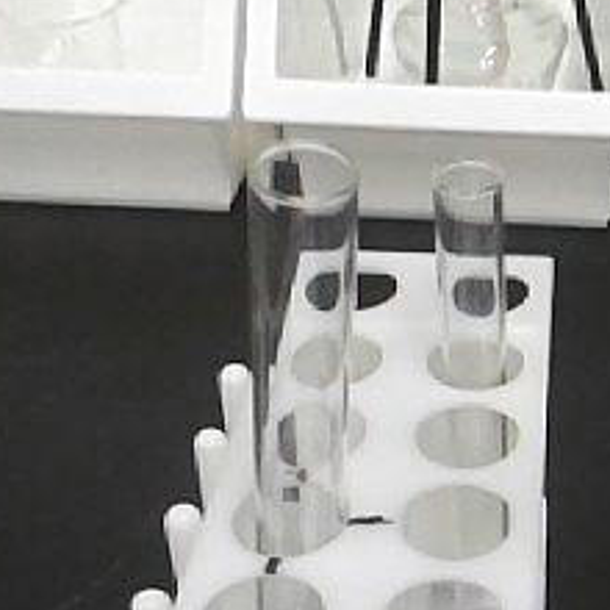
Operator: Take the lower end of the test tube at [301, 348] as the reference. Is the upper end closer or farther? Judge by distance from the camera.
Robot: closer
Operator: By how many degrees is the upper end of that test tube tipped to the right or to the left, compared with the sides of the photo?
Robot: 0°
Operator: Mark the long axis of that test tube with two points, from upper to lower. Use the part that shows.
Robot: [302, 142] and [299, 553]
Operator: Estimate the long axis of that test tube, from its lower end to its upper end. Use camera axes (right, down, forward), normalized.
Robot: x=0.01, y=-0.74, z=-0.67
